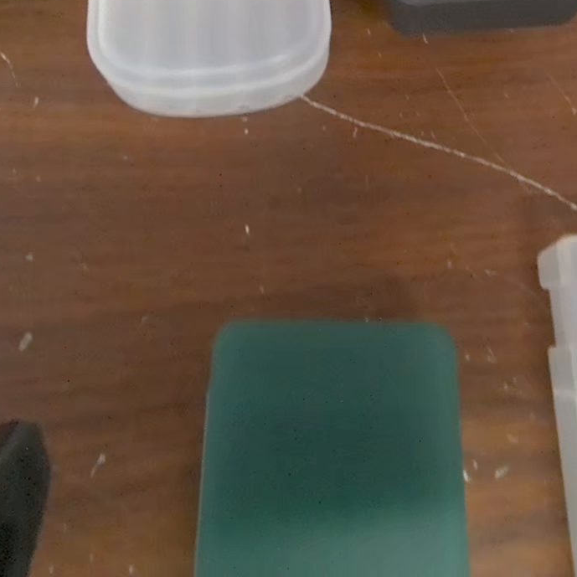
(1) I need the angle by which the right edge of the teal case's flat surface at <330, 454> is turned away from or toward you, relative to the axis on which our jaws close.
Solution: away from me by 3°
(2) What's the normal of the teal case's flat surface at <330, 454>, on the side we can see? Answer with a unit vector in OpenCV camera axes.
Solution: (-0.01, -0.05, -1.00)
